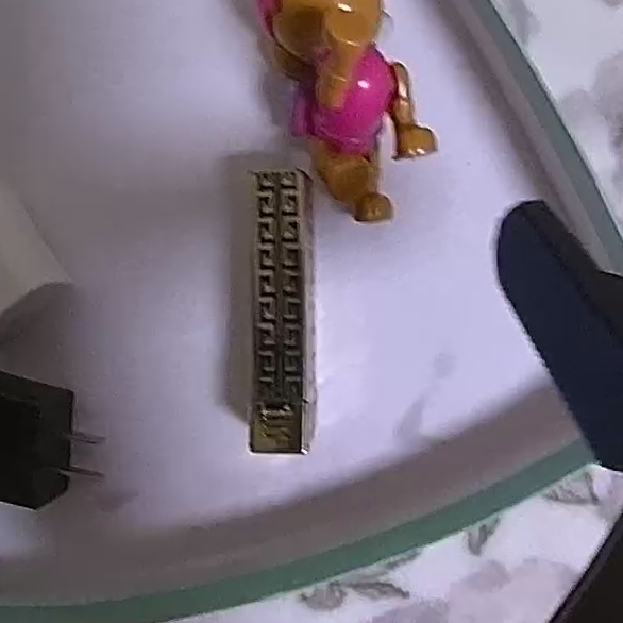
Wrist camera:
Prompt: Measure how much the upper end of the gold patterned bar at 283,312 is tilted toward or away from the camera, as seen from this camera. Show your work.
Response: Ends: upper 283,169; lower 281,453
Axis, lower to upper (right, down, forward): [-0.01, -1.00, -0.03]
Result: 2 degrees toward

